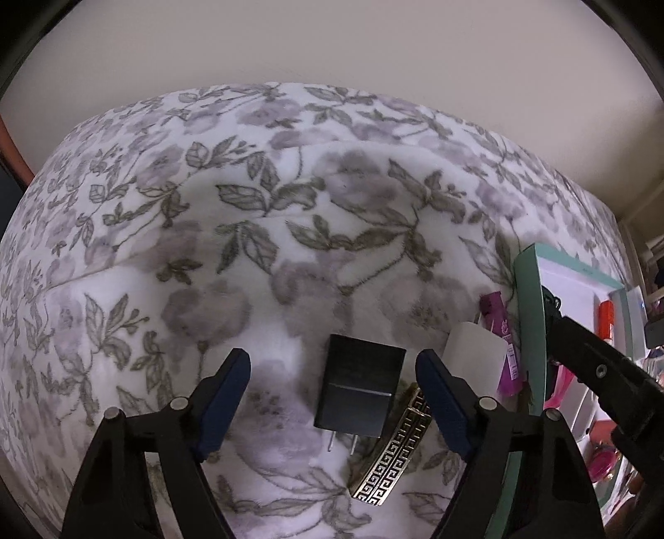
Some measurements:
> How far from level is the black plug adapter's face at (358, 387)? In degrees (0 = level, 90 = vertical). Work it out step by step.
Normal (right, down, forward): [0.06, -0.33, -0.94]
Up: [0.06, -0.41, -0.91]
Result: 5 deg
